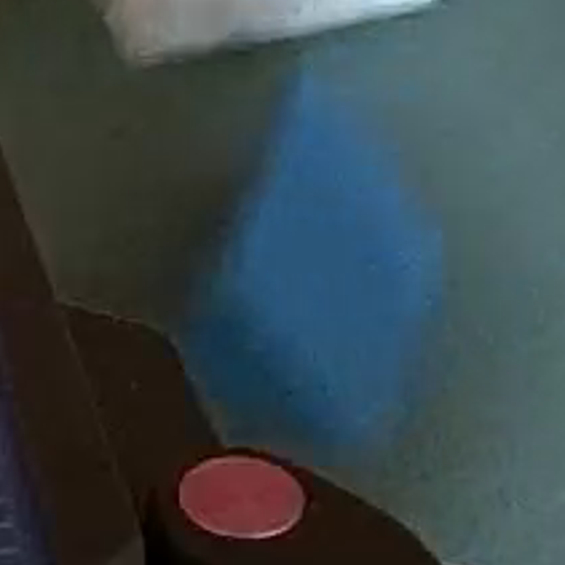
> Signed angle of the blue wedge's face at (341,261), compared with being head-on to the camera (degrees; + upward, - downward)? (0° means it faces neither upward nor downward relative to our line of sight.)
1
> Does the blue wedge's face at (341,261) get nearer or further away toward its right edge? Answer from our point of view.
further away
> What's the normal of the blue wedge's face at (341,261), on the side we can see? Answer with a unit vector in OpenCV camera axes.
[0.86, 0.00, -0.51]
